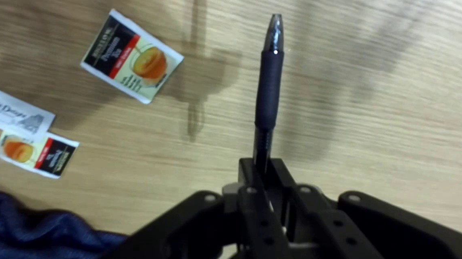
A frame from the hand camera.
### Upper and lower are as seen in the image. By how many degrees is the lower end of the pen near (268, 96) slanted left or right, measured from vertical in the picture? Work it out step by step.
Ends: lower (261, 170); upper (276, 14)
Result: 6 degrees left

